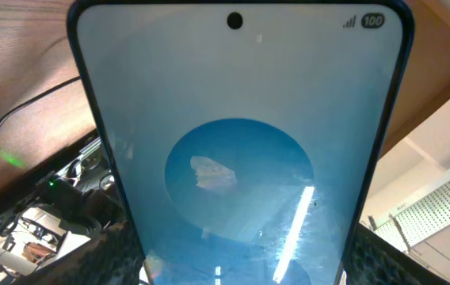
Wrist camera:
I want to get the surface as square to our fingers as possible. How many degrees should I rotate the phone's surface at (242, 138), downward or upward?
turn it 2 degrees up
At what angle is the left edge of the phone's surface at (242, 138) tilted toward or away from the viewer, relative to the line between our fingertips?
2 degrees away
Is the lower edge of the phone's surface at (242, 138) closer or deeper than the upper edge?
deeper
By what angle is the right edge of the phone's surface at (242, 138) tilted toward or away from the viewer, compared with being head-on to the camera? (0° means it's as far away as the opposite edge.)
4 degrees toward
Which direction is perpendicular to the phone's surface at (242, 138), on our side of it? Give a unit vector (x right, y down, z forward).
[-0.12, 0.47, -0.88]
